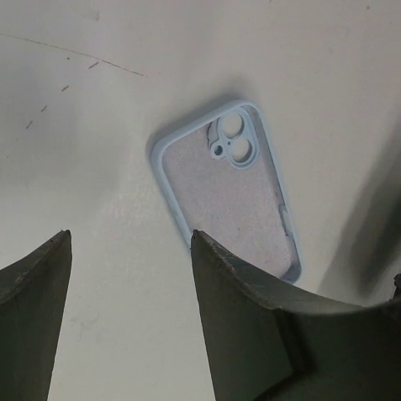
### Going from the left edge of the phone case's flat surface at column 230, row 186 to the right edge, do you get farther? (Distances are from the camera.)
Yes.

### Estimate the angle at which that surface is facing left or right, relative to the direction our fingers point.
22 degrees right.

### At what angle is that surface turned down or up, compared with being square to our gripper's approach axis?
35 degrees up.

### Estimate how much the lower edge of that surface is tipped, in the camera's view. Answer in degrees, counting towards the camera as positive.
-16

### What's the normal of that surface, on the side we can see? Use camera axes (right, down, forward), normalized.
x=0.49, y=0.26, z=-0.83

